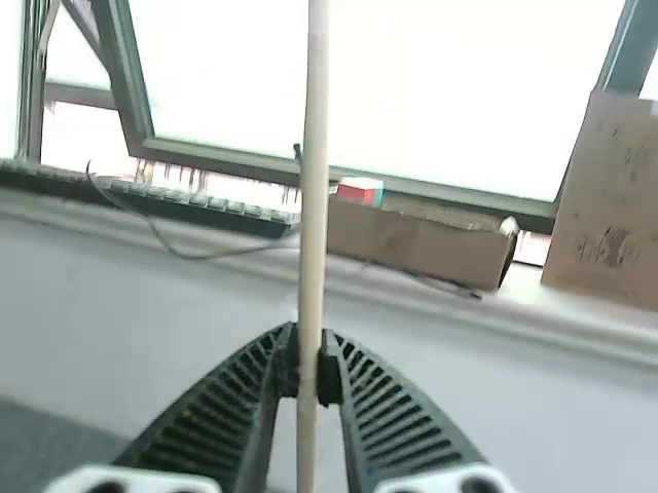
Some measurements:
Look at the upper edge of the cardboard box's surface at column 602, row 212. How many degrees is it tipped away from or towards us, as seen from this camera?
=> 4° towards us
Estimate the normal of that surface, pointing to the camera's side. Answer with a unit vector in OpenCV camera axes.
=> (-0.37, 0.14, -0.92)
